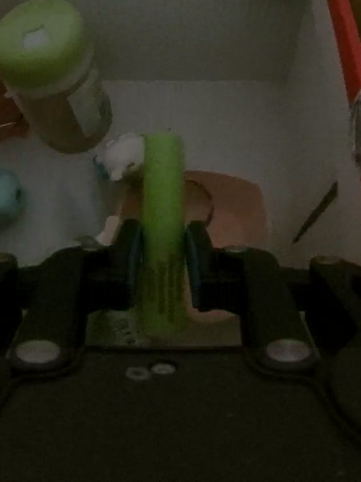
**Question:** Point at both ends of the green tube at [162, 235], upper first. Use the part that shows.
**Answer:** [162, 133] and [162, 337]

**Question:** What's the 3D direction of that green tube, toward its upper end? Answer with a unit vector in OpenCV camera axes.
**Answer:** [-0.01, -0.95, 0.31]

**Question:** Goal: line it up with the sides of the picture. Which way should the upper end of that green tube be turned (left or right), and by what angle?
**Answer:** 0°

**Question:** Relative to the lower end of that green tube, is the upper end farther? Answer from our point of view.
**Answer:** yes

